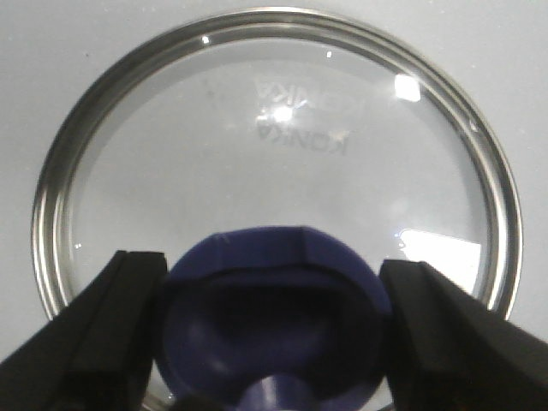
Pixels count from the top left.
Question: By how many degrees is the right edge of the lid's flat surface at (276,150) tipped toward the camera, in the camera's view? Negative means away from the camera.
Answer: 0

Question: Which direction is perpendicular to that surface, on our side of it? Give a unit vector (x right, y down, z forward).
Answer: (-0.01, 0.24, -0.97)

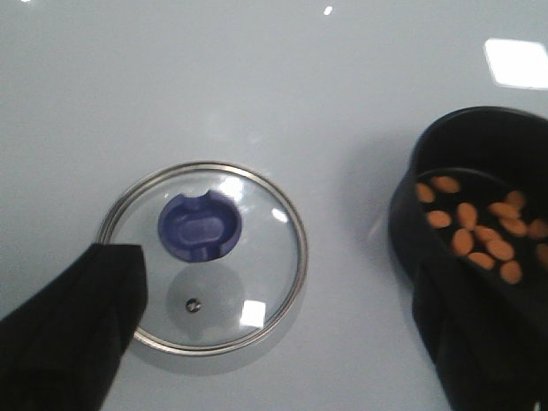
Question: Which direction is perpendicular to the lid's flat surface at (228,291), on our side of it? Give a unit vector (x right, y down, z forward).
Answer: (0.08, -0.45, -0.89)

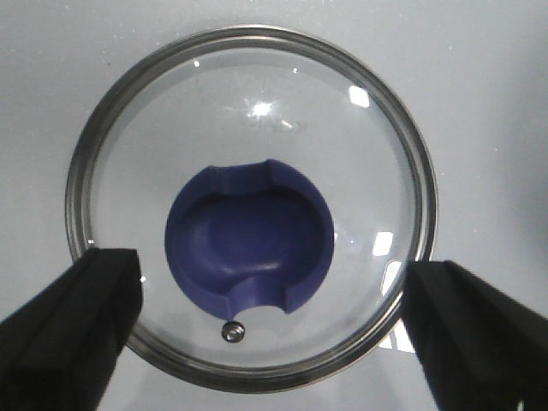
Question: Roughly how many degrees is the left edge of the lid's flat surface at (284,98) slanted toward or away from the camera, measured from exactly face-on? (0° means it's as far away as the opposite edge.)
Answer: toward the camera by 3 degrees

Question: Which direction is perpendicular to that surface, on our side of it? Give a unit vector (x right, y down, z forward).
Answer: (0.03, 0.15, -0.99)

